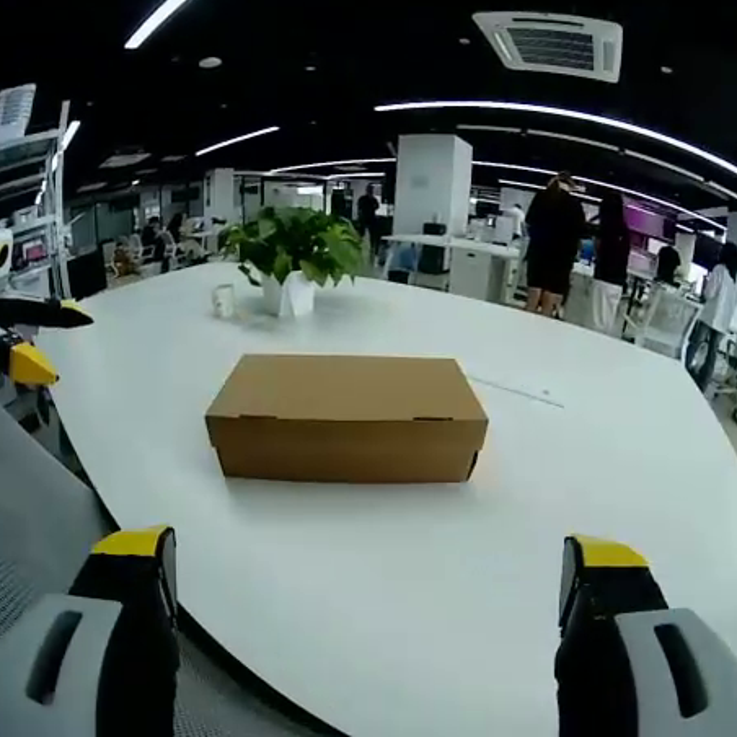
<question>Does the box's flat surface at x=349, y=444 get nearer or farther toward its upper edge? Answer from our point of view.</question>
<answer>nearer</answer>
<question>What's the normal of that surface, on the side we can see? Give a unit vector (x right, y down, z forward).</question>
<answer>x=0.03, y=0.47, z=-0.88</answer>
